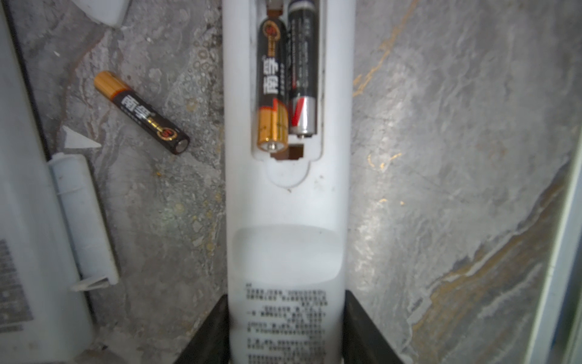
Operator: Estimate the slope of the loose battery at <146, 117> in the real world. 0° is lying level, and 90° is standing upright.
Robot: 0°
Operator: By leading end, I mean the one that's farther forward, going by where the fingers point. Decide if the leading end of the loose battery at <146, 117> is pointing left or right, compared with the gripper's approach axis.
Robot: left
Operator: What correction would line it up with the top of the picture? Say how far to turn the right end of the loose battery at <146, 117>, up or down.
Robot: turn it up by 40°
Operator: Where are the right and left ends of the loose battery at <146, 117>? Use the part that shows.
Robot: <185, 150> and <96, 75>
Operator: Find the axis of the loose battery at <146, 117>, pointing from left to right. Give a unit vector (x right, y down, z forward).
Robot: x=0.78, y=0.62, z=0.03
